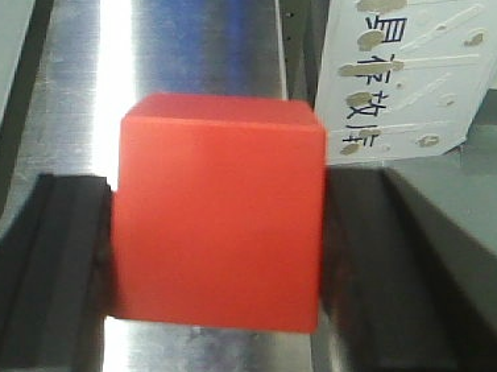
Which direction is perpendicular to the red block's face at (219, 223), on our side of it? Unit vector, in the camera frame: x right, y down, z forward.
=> x=0.00, y=0.28, z=-0.96
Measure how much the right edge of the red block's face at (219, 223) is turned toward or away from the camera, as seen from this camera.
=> 3 deg toward.
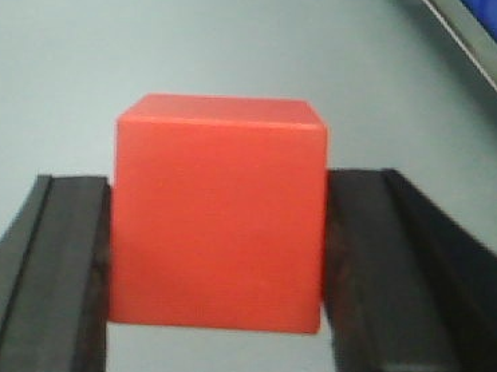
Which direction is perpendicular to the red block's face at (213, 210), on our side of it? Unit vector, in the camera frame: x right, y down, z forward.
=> x=0.08, y=0.38, z=-0.92
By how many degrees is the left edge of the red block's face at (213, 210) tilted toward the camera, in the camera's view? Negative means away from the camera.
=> 2
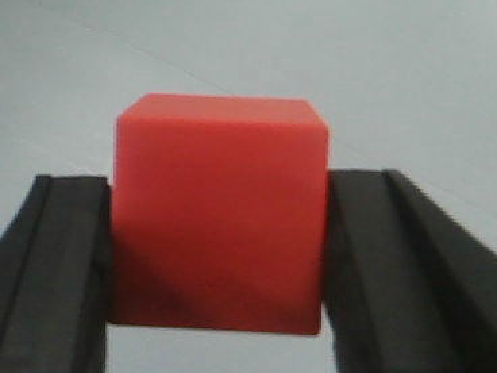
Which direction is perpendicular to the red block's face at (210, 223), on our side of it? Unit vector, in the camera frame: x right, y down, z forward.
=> x=0.17, y=0.32, z=-0.93
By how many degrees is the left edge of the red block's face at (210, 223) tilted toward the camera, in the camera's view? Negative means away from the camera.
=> 7
